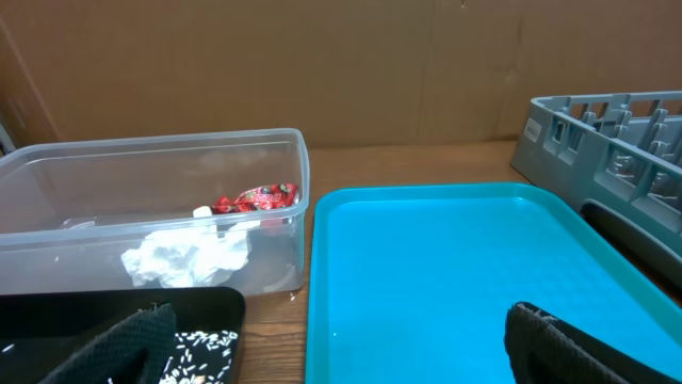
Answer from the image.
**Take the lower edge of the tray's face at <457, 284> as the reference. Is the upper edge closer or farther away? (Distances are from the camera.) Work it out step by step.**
Normal (right, down, forward): (-0.03, -0.86, -0.51)
Result: farther away

